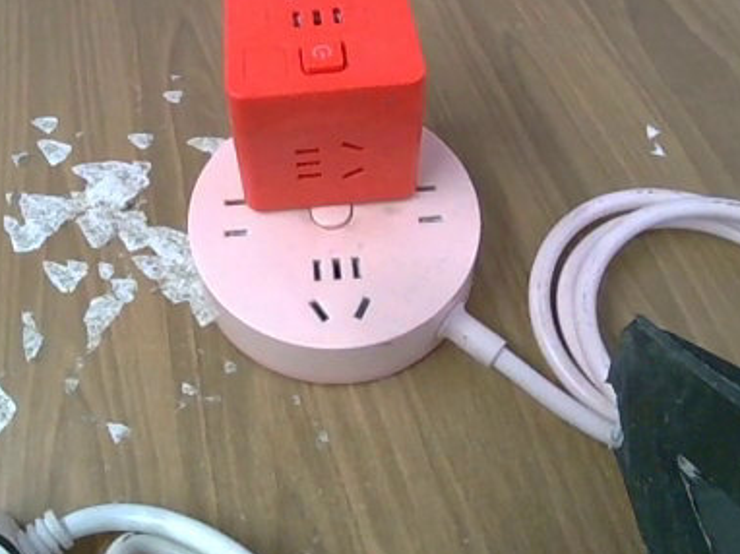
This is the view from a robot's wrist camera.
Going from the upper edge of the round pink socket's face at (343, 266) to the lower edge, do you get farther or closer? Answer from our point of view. closer
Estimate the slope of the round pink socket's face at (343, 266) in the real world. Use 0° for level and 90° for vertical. 0°
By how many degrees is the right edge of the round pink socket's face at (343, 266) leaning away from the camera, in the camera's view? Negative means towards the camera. 0
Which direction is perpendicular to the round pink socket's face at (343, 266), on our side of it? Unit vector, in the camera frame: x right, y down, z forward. [0.03, -0.46, -0.89]
